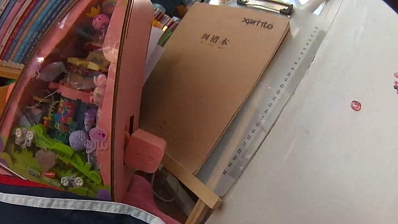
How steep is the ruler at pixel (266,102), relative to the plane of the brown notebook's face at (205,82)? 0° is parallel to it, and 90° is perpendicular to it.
0 deg
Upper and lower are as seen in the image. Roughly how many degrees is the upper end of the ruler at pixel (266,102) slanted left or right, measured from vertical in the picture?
right by 32 deg
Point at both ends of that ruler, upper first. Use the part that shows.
(317,17) and (209,189)
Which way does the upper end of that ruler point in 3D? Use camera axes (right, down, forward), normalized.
x=0.53, y=-0.85, z=0.05
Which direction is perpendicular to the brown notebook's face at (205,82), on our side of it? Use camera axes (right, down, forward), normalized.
x=-0.46, y=-0.33, z=-0.82
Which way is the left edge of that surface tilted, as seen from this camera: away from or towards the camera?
away
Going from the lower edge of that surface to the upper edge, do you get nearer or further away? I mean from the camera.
further away
